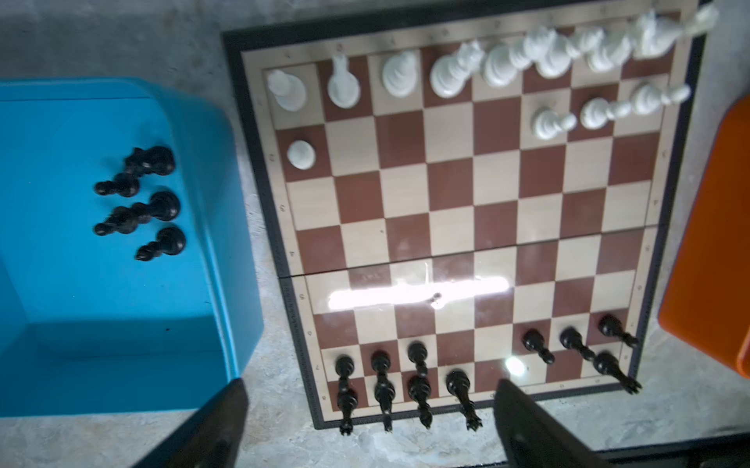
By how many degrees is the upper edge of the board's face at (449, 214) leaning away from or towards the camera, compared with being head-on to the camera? Towards by 13°.
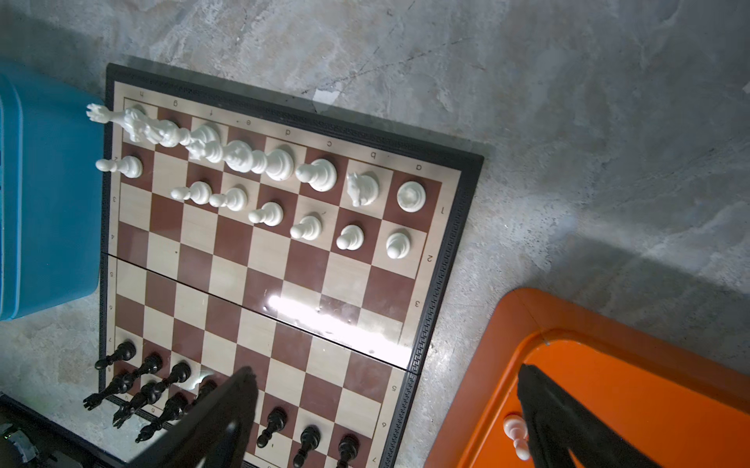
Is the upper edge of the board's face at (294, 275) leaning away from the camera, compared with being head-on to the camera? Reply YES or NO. NO
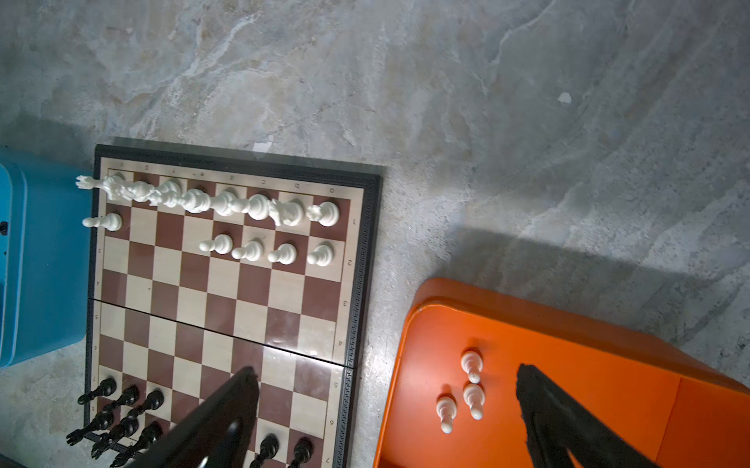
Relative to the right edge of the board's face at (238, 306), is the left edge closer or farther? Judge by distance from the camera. Farther.
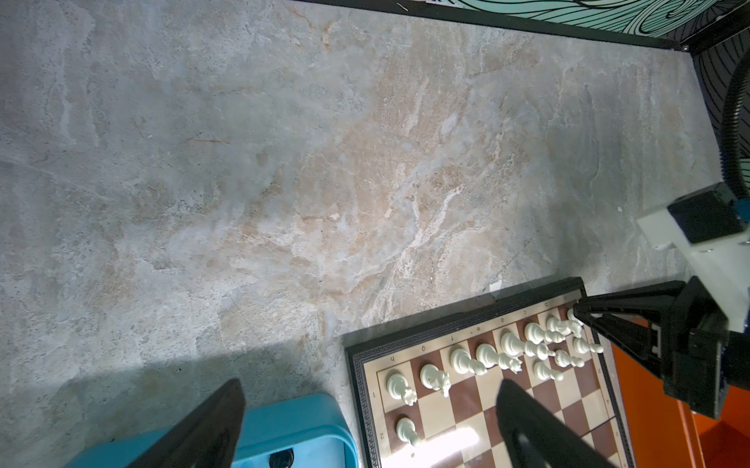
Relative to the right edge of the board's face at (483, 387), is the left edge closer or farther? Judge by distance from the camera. Closer.
